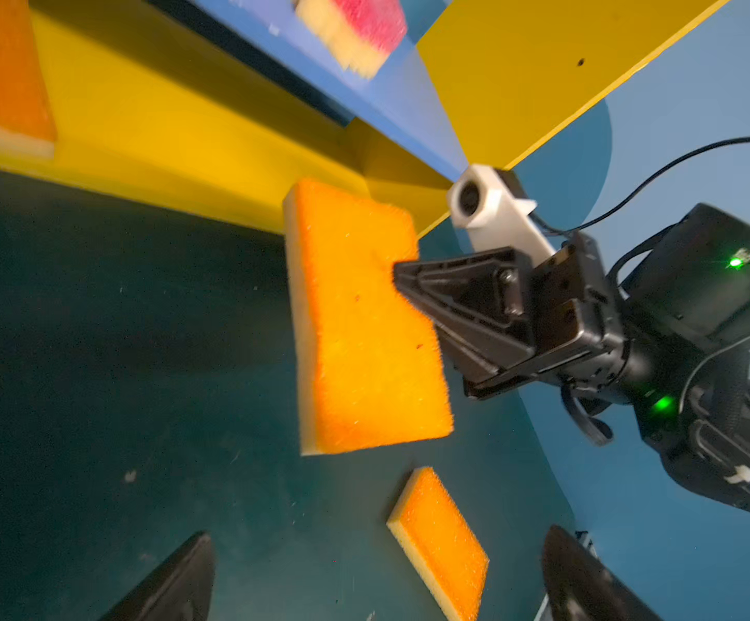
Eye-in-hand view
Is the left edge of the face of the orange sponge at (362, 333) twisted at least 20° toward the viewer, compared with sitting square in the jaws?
yes
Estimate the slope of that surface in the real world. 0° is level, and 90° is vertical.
18°
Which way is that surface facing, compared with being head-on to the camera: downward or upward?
up
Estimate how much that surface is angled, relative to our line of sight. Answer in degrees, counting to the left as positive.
-31
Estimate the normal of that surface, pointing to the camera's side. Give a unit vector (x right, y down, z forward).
[0.52, -0.34, -0.79]
